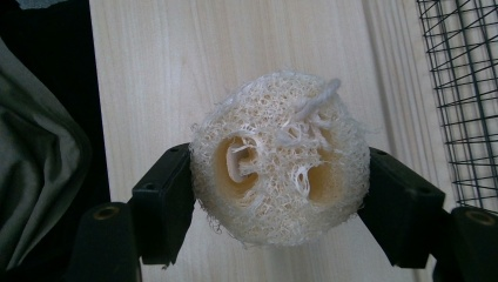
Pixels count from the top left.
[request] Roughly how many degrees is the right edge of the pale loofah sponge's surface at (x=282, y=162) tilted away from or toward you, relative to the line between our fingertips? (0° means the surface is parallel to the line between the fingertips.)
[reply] Toward by 1 degree
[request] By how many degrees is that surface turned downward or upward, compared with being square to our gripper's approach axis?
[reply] Up by 11 degrees
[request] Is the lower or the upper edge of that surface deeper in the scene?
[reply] Lower
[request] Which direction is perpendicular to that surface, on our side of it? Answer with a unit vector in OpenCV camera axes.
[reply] (-0.02, 0.13, -0.99)
